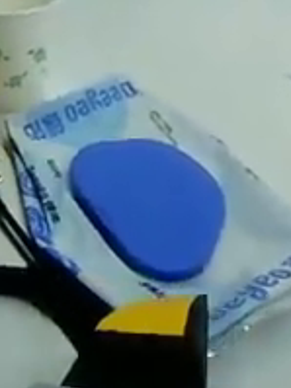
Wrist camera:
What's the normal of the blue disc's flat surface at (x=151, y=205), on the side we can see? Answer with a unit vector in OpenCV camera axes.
(-0.07, -0.66, -0.75)
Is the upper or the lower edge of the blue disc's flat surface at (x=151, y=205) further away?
The upper edge.
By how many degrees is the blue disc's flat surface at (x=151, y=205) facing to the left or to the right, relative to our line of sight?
4 deg to the left.
